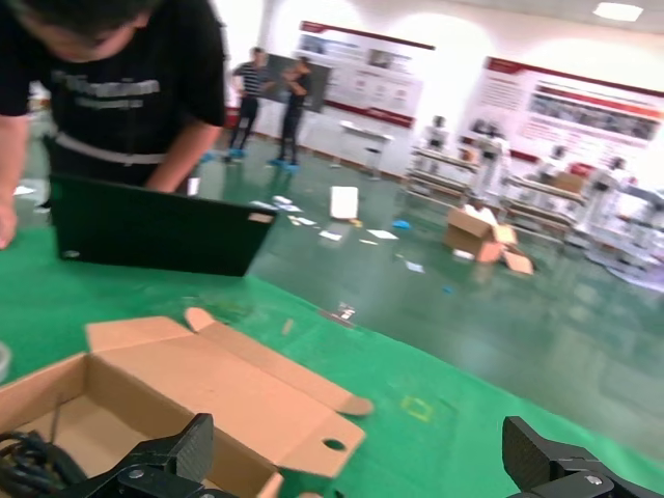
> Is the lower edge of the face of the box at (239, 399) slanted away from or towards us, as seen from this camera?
Towards
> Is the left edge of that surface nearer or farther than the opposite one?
Nearer
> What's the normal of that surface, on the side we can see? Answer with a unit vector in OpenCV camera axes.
x=0.36, y=-0.93, z=-0.05
